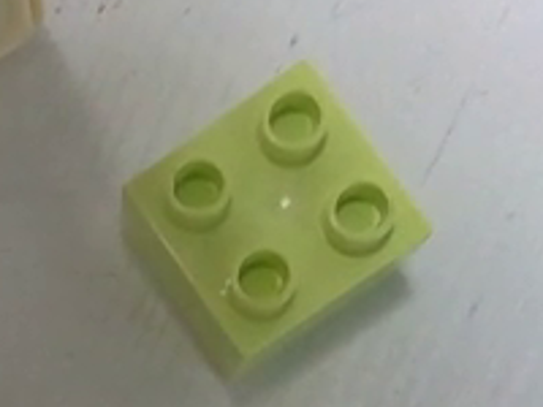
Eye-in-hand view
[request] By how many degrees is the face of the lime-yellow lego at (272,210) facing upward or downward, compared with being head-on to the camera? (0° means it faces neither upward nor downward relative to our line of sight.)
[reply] 16° upward
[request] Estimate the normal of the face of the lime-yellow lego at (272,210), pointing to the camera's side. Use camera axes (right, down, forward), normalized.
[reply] [0.12, -0.28, -0.95]
